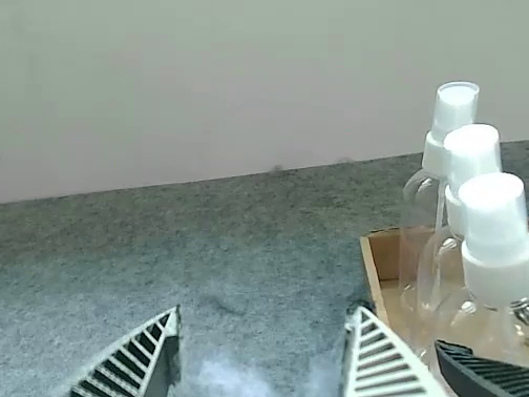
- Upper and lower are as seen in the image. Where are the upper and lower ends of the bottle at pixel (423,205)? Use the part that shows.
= (454,81) and (394,318)
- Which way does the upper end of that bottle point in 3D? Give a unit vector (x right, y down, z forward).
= [-0.06, -0.75, -0.66]
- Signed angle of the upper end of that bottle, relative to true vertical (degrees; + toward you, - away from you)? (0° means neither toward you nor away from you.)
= 7
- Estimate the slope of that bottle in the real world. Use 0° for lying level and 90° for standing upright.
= 81 degrees
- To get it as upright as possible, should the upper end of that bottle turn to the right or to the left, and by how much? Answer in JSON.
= {"turn": "left", "degrees": 6}
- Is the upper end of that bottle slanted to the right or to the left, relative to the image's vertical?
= right
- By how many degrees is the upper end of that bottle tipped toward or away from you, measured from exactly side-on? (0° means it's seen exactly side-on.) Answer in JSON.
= {"direction": "toward", "degrees": 44}
